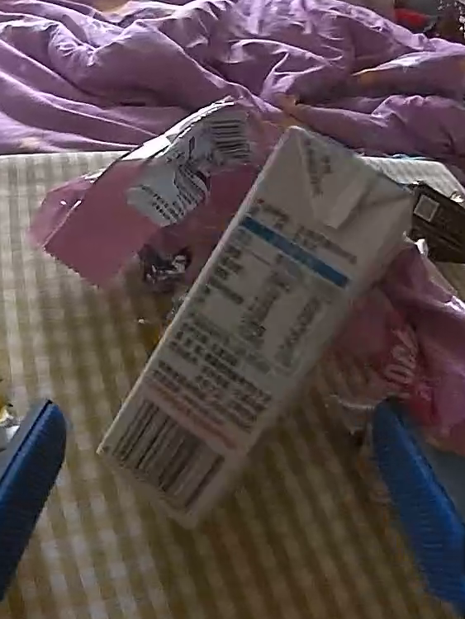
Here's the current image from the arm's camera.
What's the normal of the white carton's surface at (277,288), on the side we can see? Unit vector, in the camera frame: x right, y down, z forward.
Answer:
x=-0.25, y=0.13, z=-0.96
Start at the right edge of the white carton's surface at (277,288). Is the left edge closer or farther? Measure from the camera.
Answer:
Farther
